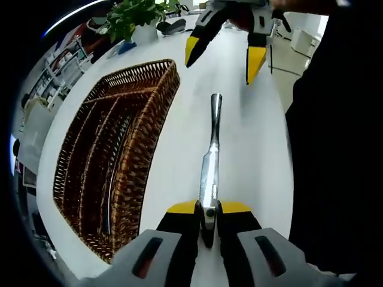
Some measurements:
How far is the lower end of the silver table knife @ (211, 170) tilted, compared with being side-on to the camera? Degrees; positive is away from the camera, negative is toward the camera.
-24
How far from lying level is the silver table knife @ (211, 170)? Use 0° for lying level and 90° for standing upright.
3°.
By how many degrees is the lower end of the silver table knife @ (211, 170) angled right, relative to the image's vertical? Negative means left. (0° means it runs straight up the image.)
-5
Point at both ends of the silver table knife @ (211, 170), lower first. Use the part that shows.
(203, 246) and (217, 93)
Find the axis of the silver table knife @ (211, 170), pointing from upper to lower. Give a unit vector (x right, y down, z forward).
[-0.15, 0.88, -0.45]
